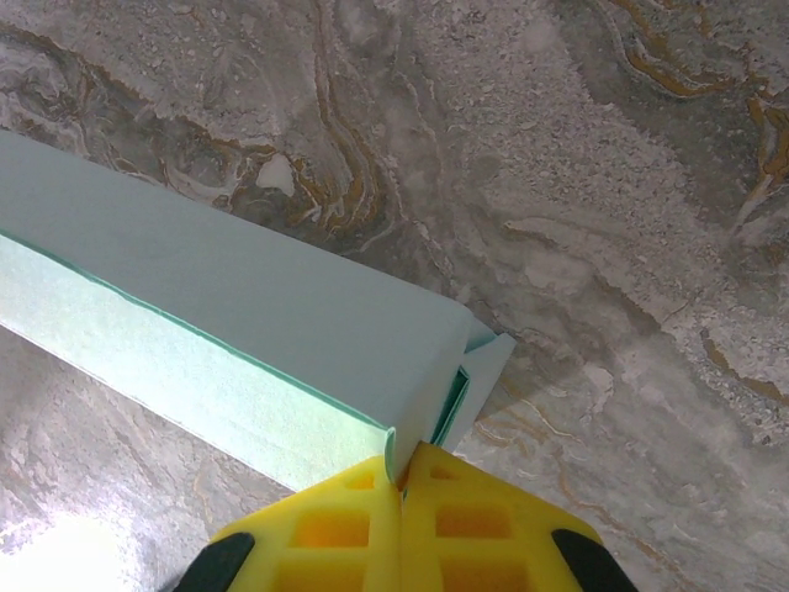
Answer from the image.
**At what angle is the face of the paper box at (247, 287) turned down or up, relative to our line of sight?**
up by 49°

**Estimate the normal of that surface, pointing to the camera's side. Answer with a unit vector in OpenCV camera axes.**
x=0.05, y=-0.73, z=-0.68

